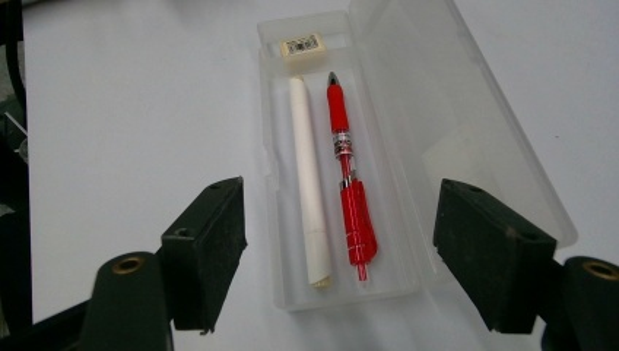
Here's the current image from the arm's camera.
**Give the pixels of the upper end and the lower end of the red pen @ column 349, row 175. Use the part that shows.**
column 330, row 72 and column 368, row 279

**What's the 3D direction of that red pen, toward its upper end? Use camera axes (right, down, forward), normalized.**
x=-0.10, y=-0.89, z=0.44

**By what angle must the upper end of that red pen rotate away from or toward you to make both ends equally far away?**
Turn it 28 deg toward me.

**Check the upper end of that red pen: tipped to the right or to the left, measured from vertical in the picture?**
Left.

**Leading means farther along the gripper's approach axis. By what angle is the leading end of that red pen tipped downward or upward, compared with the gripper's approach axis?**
45 deg up.

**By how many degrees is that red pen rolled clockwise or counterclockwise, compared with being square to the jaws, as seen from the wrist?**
8 deg CCW.

